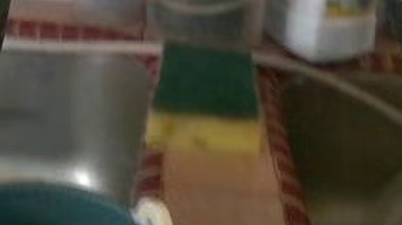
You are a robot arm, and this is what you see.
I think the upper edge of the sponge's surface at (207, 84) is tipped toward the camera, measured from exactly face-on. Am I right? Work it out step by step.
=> Normal (right, down, forward): [0.08, -0.83, -0.56]
Result: Nope
